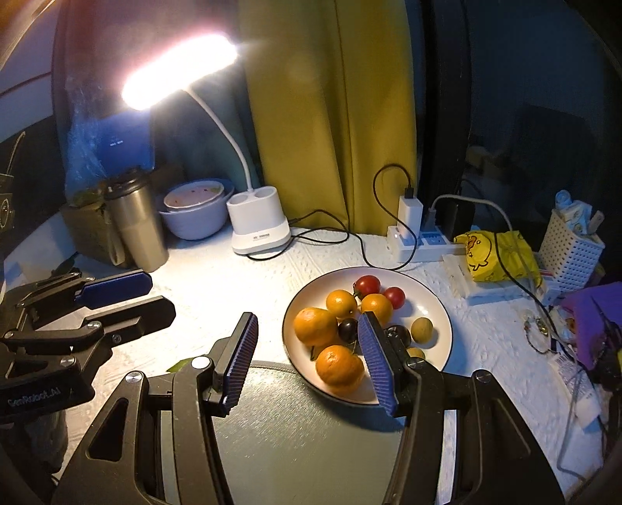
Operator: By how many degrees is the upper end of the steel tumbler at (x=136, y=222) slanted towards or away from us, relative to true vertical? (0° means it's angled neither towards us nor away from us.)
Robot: 5° towards.
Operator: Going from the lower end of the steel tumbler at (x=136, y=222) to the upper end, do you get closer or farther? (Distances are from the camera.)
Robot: Closer.
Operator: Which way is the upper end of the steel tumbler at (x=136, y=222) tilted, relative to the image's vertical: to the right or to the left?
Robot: Left.
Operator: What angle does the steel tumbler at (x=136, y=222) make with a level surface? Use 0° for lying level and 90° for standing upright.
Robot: 85°.
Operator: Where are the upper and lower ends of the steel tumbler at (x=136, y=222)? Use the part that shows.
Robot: (x=121, y=173) and (x=156, y=270)
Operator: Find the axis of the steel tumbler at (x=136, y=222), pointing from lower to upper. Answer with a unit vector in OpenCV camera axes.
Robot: [0.03, -0.79, -0.61]
